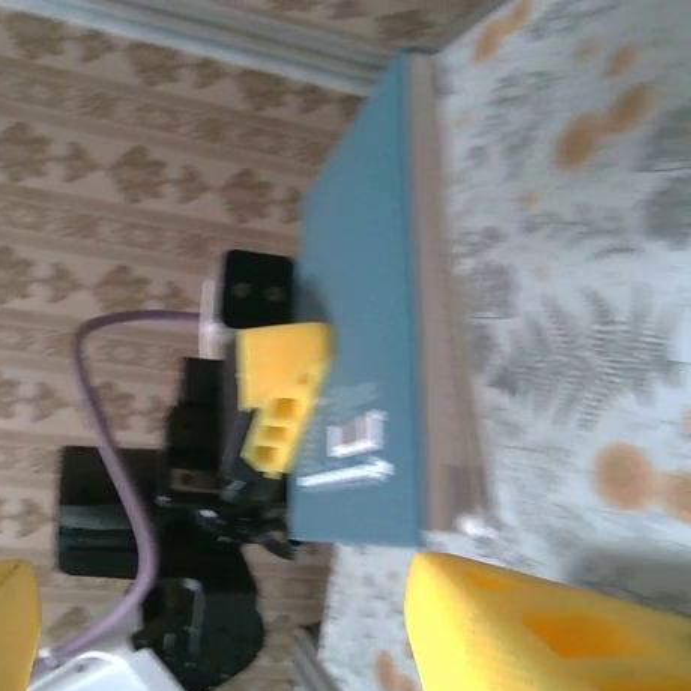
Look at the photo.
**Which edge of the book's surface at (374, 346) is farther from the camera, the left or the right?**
left

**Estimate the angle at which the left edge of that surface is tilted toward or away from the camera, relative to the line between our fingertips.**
76 degrees away

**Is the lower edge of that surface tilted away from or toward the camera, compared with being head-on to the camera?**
toward

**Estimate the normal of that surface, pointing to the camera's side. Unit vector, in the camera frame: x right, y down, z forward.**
[-0.90, -0.13, -0.40]

